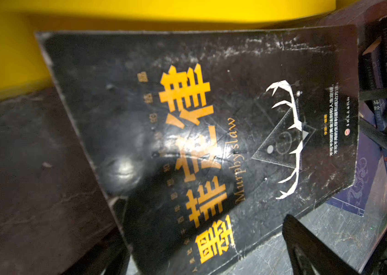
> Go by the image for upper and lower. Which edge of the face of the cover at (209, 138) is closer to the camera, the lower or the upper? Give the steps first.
Normal (right, down, forward): [0.36, 0.15, -0.92]
Result: Upper
